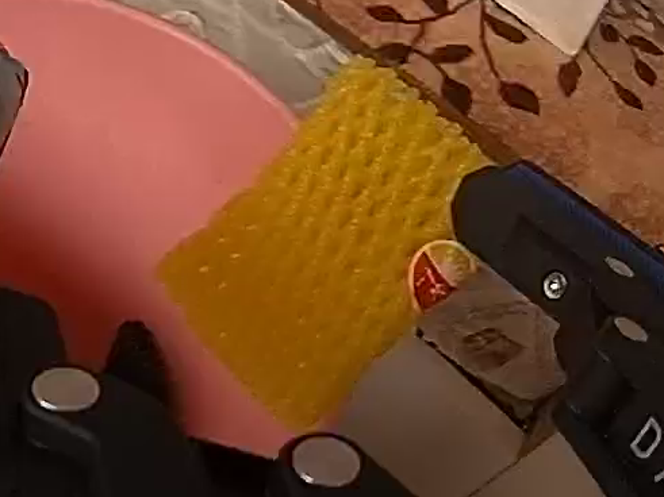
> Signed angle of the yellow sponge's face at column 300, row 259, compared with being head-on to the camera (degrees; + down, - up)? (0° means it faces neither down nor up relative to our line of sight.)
-13
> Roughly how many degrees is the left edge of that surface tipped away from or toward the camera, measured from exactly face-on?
Away from the camera by 2°
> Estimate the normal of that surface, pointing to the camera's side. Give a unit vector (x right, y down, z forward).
[0.00, -0.23, -0.97]
